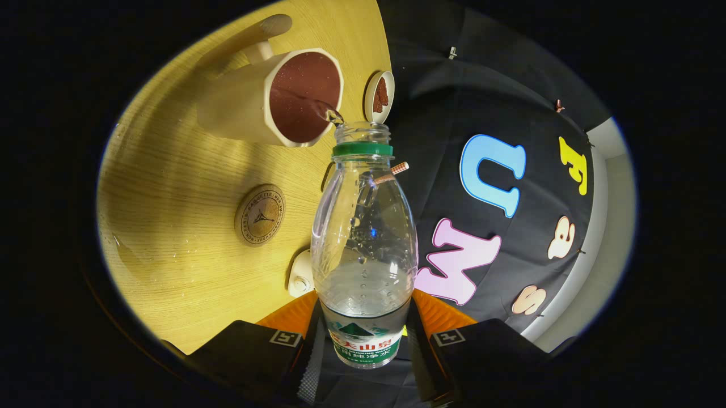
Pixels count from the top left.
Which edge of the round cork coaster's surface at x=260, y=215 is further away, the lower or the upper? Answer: lower
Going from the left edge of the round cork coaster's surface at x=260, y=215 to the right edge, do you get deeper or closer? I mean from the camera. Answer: deeper
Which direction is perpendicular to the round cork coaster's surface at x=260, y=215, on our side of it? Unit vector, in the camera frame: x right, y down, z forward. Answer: x=0.94, y=0.24, z=-0.26
